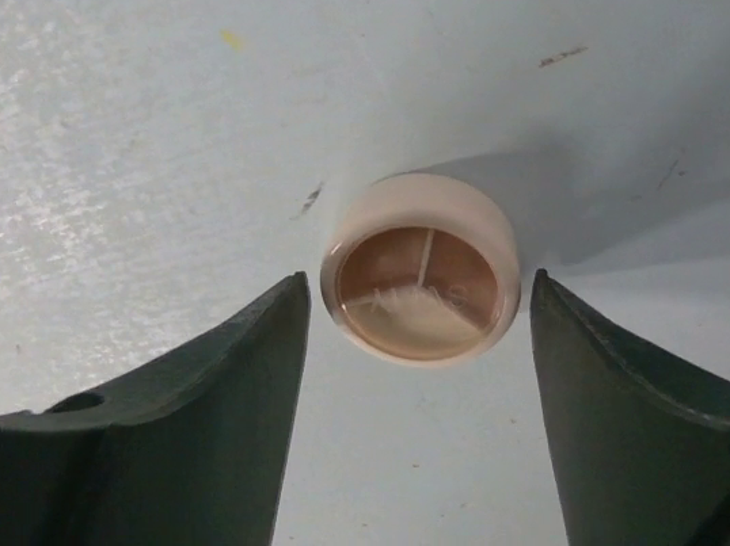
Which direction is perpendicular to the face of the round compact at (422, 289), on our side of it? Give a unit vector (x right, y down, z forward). (-0.19, 0.52, -0.83)
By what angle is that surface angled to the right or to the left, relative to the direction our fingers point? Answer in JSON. {"direction": "left", "degrees": 7}
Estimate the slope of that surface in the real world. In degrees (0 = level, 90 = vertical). 4°.
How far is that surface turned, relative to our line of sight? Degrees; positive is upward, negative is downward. -33
